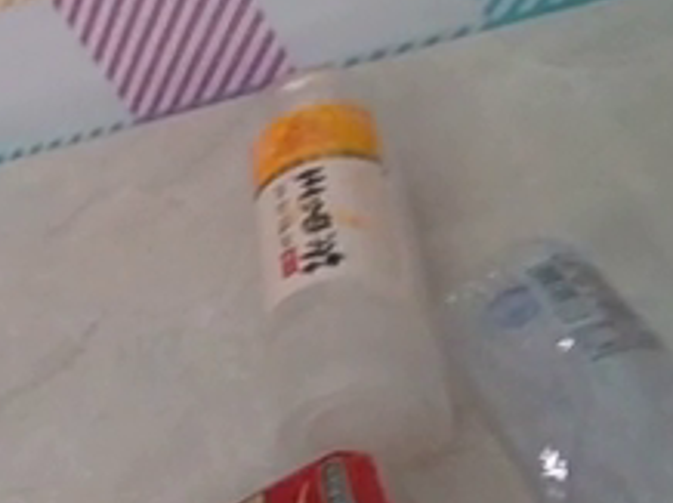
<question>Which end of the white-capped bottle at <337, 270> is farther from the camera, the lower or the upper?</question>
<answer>upper</answer>
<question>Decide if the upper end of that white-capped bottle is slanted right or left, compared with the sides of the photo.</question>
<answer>left</answer>
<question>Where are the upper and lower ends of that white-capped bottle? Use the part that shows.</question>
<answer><296, 75> and <377, 465></answer>
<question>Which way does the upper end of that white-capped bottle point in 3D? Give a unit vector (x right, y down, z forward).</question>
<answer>x=-0.16, y=-0.80, z=0.58</answer>
